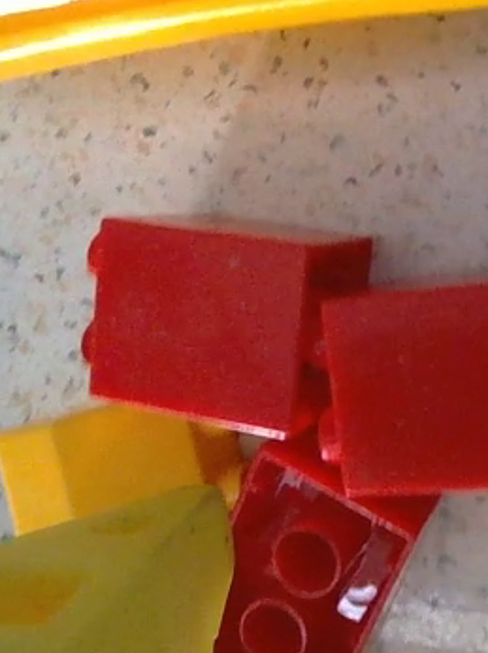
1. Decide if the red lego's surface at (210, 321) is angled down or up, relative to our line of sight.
down
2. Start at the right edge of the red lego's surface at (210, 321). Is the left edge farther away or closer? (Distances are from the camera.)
farther away
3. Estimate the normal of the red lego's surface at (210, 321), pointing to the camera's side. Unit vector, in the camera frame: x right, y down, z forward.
x=-0.46, y=0.14, z=-0.87
